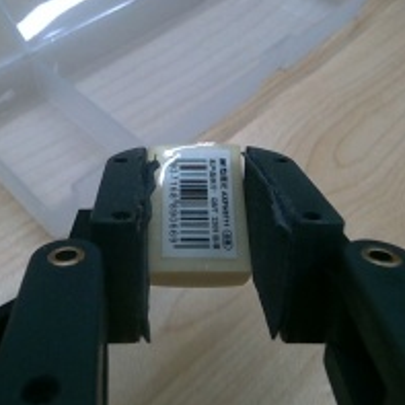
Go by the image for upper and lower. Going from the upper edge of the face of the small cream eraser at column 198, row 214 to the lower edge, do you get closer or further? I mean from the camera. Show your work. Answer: Normal (right, down, forward): [0.09, -0.51, -0.85]
Result: closer
